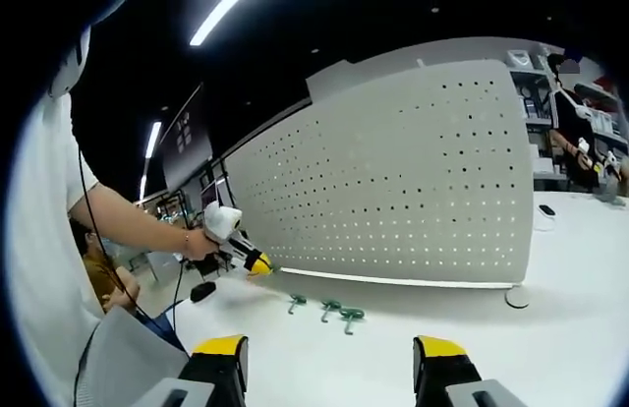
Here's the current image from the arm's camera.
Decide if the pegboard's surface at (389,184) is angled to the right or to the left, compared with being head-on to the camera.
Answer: Left
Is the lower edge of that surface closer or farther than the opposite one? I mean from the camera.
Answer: Farther
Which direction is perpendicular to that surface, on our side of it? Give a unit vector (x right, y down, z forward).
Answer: [-0.60, 0.27, -0.76]
